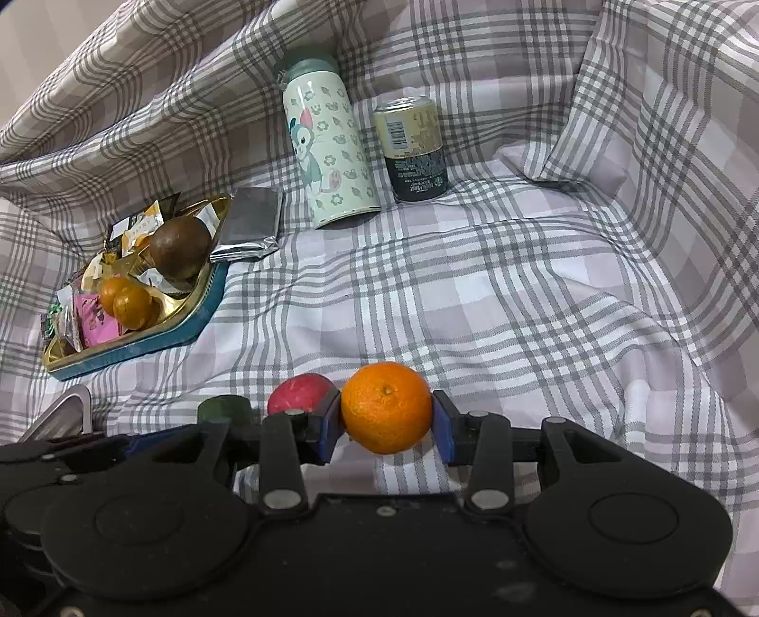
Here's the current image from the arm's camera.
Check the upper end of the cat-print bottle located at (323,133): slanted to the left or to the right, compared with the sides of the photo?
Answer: To the left.
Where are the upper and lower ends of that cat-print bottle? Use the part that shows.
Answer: (302,47) and (345,219)
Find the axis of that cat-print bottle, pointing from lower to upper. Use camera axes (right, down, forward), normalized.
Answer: (-0.26, -0.96, -0.11)
